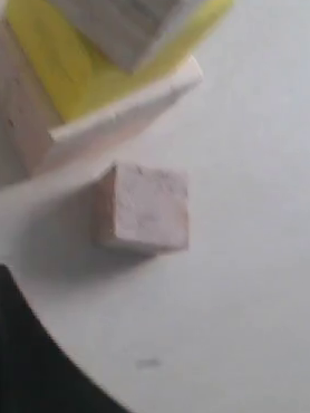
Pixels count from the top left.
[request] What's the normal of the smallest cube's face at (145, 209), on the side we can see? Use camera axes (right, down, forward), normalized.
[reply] (0.37, -0.11, -0.92)
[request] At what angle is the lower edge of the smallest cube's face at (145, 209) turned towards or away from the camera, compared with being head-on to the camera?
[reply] 7° towards
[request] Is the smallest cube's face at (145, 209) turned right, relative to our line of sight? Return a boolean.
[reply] true
